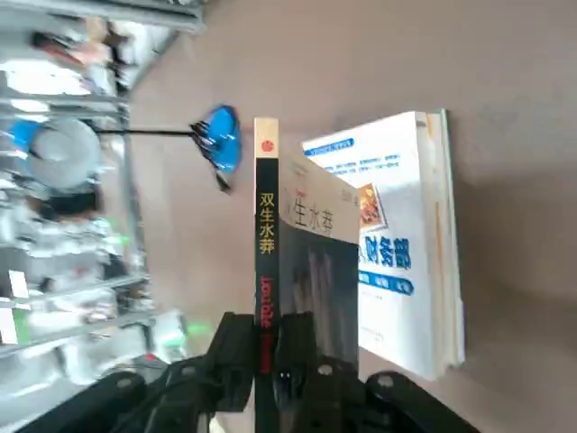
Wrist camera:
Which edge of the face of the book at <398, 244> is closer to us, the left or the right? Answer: the right edge
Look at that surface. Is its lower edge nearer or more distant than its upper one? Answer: more distant
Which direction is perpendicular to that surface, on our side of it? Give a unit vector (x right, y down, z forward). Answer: x=-0.85, y=0.14, z=-0.51
